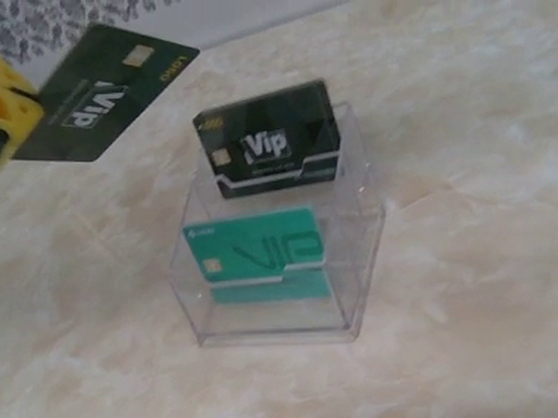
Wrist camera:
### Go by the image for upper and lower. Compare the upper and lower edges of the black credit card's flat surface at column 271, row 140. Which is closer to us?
upper

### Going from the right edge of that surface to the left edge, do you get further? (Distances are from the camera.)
yep

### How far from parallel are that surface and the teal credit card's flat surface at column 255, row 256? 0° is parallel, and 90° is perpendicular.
3 degrees

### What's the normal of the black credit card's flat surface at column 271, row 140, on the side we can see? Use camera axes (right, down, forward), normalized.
(-0.42, 0.38, -0.83)

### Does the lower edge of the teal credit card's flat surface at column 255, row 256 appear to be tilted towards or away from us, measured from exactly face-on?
away

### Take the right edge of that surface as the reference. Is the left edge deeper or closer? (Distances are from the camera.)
deeper

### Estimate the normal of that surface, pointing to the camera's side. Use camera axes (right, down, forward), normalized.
(-0.41, 0.43, -0.81)

